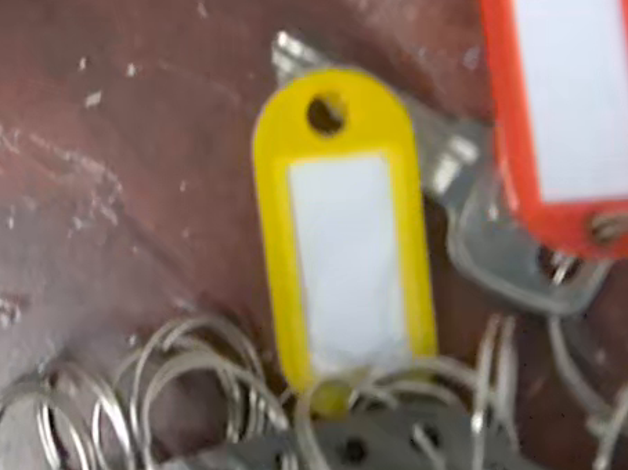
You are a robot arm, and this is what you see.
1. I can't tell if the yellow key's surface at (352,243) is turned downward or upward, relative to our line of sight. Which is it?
down
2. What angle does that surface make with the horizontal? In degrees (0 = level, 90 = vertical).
8 degrees
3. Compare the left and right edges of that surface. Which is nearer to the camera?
left
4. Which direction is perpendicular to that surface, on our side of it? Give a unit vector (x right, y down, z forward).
x=0.12, y=0.17, z=-0.98
